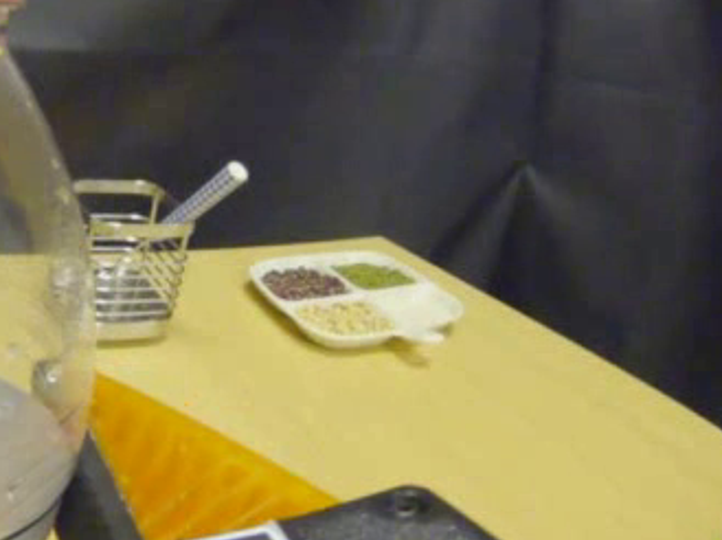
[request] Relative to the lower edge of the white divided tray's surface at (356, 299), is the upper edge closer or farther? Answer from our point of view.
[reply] farther
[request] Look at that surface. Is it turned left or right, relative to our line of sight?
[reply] right
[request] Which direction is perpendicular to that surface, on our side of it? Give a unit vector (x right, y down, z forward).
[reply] x=0.18, y=-0.92, z=-0.34
